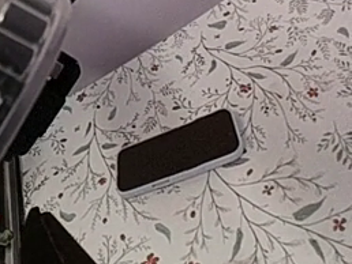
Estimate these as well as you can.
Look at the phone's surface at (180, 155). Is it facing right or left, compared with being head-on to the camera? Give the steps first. Normal (right, down, forward): [-0.34, -0.65, -0.68]
Result: Left.
